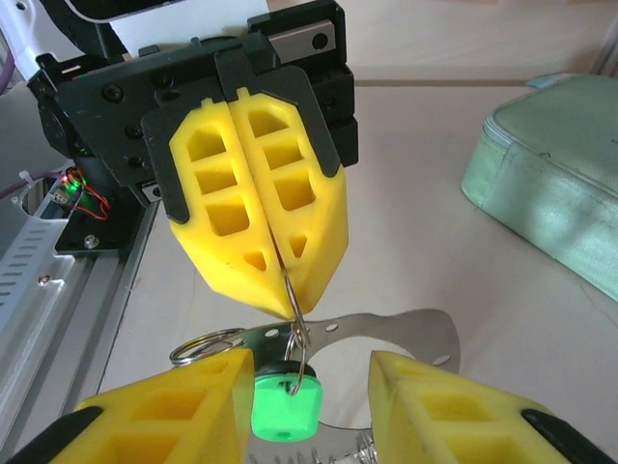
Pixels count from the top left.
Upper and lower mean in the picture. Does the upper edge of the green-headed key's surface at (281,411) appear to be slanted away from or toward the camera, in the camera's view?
toward

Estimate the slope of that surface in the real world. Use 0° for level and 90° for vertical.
60 deg

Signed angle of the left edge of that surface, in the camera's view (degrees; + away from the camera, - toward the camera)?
-6

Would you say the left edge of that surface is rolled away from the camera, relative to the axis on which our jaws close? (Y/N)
N

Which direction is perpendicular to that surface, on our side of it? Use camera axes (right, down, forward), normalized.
x=0.14, y=0.26, z=-0.96

